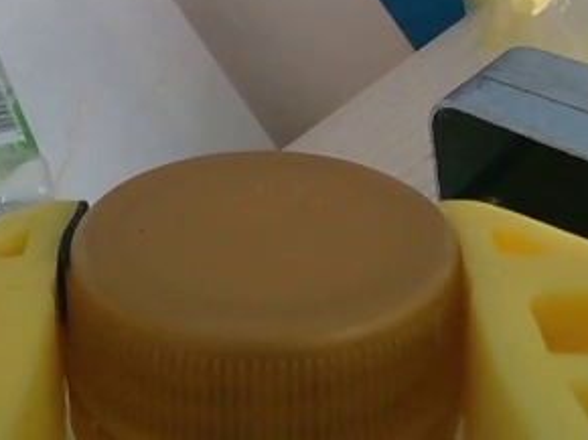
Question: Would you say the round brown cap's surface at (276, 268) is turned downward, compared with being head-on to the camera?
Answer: No.

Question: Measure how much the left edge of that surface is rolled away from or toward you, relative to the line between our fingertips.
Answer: Toward by 2°.

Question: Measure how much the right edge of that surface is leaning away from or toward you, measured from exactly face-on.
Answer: Away by 3°.

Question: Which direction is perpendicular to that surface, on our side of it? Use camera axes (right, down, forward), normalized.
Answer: (0.04, -0.84, -0.55)

